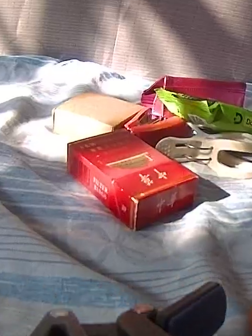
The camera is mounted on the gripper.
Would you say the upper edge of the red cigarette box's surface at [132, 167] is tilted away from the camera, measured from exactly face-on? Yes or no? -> yes
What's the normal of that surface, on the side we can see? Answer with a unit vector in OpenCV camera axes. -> [0.06, -0.87, -0.48]
